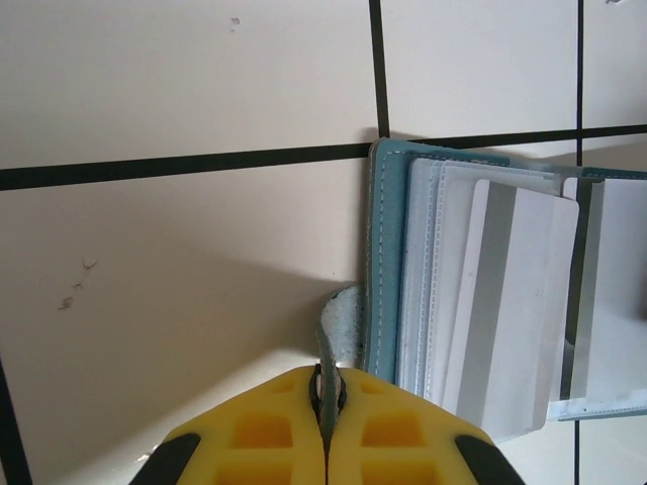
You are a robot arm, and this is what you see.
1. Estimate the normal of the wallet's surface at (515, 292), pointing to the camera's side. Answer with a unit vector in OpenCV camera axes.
x=0.46, y=0.10, z=-0.88
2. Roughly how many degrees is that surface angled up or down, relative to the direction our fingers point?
20° up.
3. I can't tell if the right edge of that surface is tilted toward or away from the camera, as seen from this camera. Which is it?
Away from the camera.
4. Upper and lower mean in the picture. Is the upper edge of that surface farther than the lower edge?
No.
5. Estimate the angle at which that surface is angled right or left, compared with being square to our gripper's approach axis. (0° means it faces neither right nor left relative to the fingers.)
29° right.
